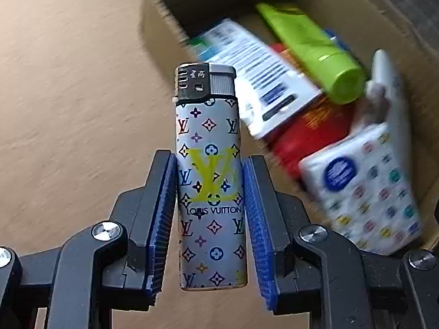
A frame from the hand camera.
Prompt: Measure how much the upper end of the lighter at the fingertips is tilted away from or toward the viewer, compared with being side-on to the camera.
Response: Away from the viewer by 8 degrees.

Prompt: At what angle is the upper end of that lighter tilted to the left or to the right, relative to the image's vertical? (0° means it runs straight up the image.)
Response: To the left by 3 degrees.

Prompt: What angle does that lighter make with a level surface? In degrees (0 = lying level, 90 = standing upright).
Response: 11 degrees.

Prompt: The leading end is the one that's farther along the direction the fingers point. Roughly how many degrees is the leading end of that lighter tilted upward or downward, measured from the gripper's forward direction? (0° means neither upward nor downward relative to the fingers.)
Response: Upward by 50 degrees.

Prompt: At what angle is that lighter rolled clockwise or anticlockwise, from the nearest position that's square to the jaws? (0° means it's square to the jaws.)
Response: Anticlockwise by 4 degrees.

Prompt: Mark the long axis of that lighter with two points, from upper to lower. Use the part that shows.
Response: 203,63 and 216,289

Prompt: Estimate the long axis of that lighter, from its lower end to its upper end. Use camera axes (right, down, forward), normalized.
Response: [-0.06, -0.99, 0.16]

